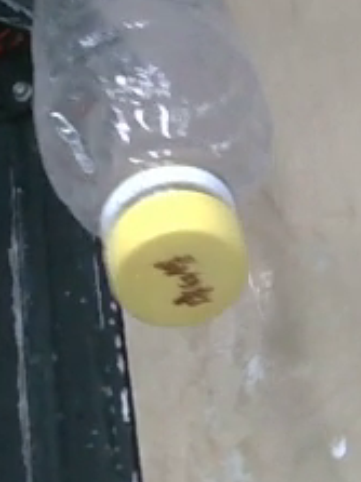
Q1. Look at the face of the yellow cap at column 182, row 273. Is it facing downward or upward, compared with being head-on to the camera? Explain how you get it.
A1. Normal (right, down, forward): x=0.12, y=0.61, z=-0.78
Result: Down

